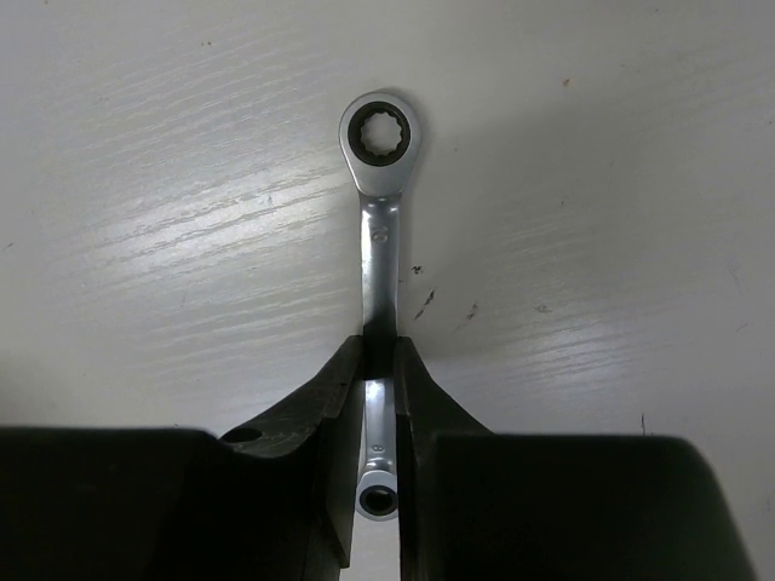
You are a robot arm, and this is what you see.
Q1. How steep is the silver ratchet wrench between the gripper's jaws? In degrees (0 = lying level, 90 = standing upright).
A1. 0°

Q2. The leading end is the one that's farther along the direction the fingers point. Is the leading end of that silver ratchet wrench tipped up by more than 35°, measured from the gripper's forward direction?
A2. yes

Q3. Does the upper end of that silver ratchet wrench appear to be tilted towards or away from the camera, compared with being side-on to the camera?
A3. towards

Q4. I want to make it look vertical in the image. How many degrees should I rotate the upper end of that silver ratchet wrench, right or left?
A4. 0°

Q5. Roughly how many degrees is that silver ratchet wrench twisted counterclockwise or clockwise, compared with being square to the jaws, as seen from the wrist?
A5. clockwise by 1°

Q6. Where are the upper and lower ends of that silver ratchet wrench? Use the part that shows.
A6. <382, 92> and <378, 519>

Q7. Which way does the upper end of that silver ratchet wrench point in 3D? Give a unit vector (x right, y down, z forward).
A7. x=0.01, y=-0.94, z=-0.34

